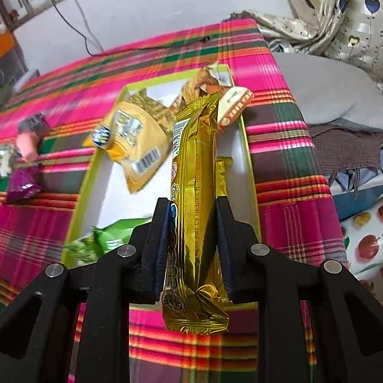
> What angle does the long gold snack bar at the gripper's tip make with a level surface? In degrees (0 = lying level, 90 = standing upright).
11°
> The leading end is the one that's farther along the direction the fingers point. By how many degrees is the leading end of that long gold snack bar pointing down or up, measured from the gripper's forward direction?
41° up
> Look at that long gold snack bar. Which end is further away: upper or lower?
The upper end
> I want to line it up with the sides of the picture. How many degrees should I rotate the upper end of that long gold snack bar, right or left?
Turn it 1° left
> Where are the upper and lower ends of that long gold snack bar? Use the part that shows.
column 196, row 90 and column 191, row 334
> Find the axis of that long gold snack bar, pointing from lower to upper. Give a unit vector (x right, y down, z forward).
x=0.02, y=-0.93, z=0.37
